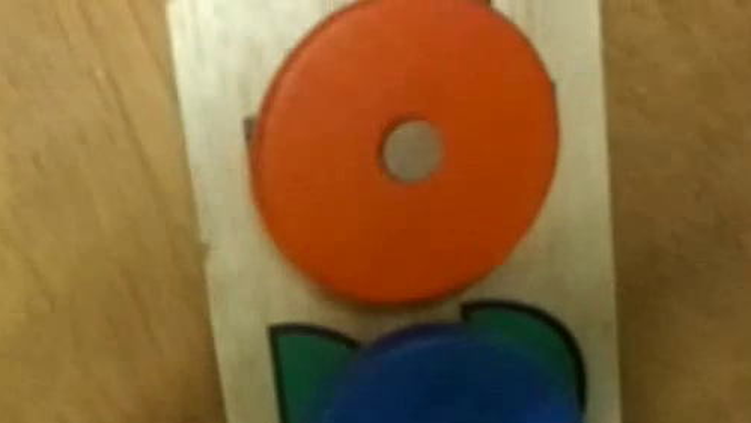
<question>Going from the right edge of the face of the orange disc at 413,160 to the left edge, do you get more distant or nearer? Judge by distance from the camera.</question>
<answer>nearer</answer>
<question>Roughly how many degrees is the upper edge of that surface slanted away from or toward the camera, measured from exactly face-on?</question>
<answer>toward the camera by 1°</answer>
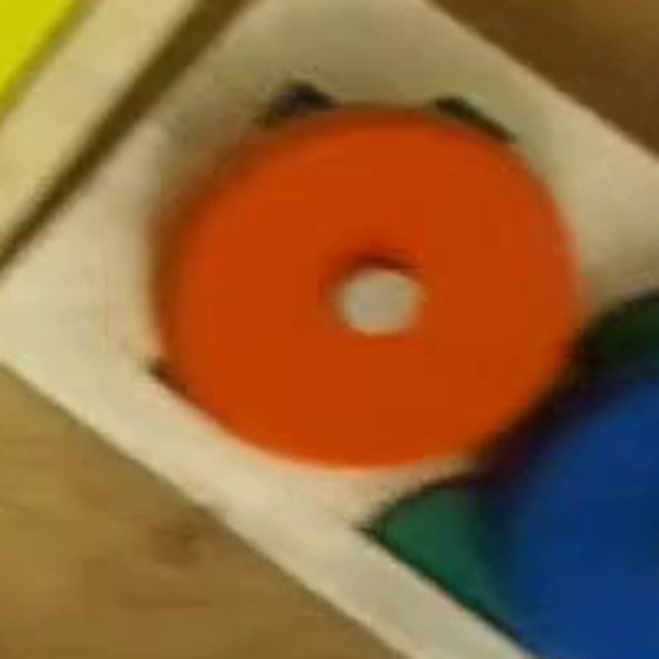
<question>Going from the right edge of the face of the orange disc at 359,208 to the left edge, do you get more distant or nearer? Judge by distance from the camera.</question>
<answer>nearer</answer>
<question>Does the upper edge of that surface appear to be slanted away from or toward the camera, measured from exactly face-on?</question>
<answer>toward the camera</answer>
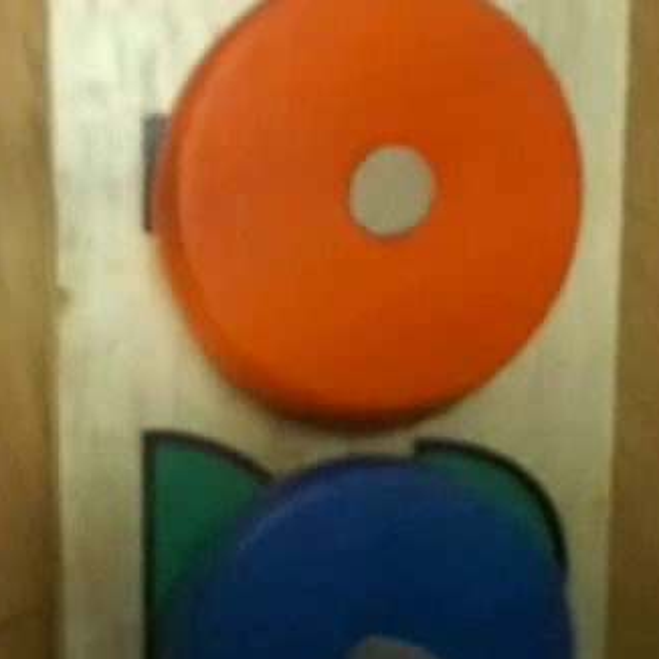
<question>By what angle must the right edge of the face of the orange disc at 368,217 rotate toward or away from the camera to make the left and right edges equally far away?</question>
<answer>turn it toward the camera by 16°</answer>
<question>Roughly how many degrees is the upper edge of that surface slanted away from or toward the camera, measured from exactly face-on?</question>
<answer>away from the camera by 5°</answer>
